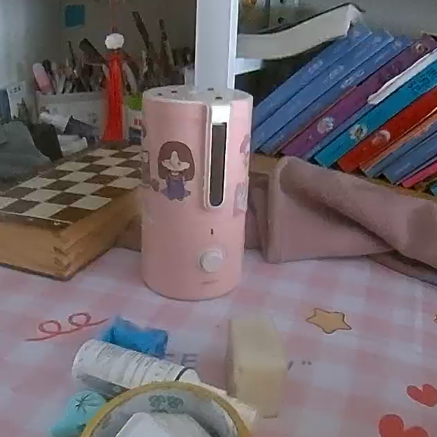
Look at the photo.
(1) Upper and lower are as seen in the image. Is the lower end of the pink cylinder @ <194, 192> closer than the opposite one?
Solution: nope
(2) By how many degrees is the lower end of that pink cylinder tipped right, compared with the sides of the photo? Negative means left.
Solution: -1
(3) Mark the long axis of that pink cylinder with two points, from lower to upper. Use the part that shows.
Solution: <192, 299> and <197, 86>
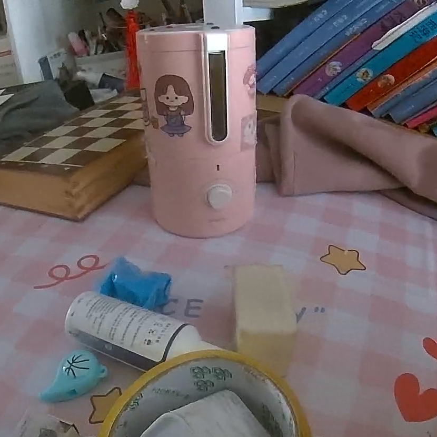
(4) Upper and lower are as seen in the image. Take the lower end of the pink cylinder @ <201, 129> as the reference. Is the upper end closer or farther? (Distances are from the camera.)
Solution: closer
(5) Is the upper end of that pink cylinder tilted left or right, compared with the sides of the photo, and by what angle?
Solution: 3 degrees left
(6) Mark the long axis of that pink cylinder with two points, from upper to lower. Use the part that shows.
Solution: <196, 23> and <206, 237>
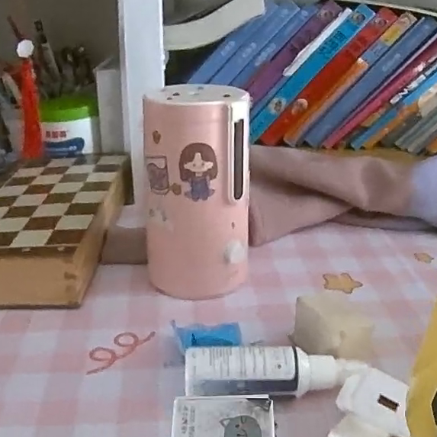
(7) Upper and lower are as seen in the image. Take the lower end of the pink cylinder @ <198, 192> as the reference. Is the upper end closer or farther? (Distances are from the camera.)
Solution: closer
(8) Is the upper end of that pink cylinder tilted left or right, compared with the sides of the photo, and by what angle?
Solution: 0 degrees
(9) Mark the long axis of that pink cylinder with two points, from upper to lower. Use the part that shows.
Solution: <197, 85> and <199, 299>
